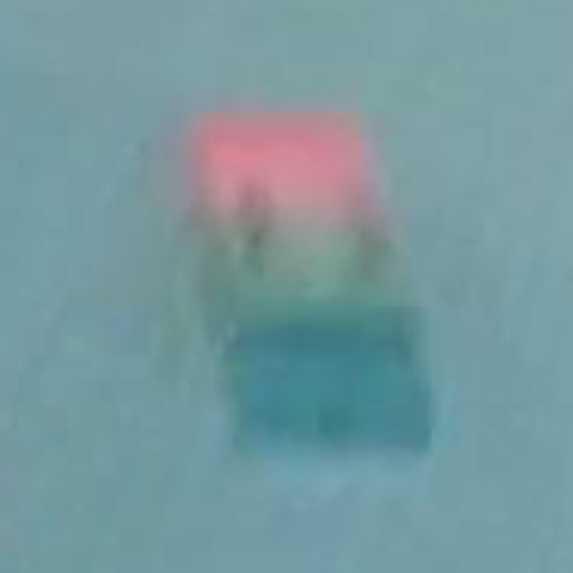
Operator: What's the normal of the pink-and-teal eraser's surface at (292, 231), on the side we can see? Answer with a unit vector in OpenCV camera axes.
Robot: [0.06, -0.79, -0.61]
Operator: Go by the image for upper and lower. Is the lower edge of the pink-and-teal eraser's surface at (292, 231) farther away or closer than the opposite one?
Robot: Closer.
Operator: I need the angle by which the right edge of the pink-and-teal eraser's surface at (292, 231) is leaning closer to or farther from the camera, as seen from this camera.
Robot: Farther by 6 deg.
